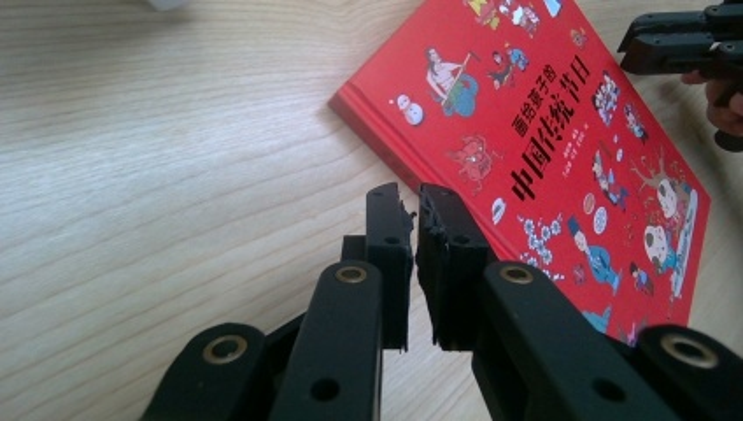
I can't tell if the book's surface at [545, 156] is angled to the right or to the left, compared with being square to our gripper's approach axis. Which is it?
Right

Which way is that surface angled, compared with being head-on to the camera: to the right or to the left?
Right

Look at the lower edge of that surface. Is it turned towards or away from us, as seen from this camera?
Towards

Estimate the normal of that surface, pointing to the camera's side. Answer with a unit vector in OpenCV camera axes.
x=0.48, y=-0.16, z=-0.86

